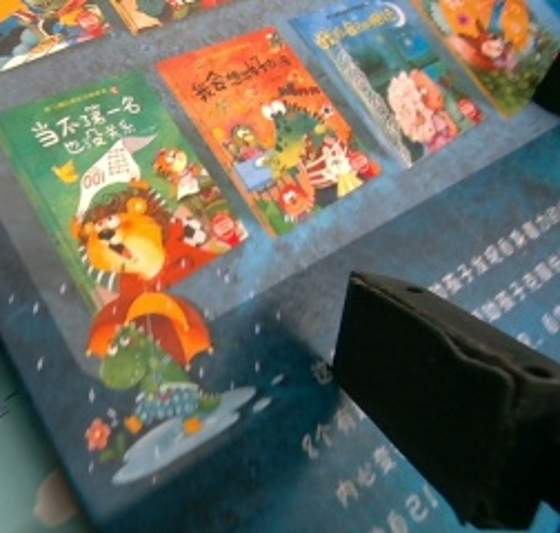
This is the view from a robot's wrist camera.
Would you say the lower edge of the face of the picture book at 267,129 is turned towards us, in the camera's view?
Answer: yes
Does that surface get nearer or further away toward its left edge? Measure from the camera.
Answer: nearer
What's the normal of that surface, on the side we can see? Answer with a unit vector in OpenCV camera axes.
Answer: x=0.51, y=-0.32, z=-0.79
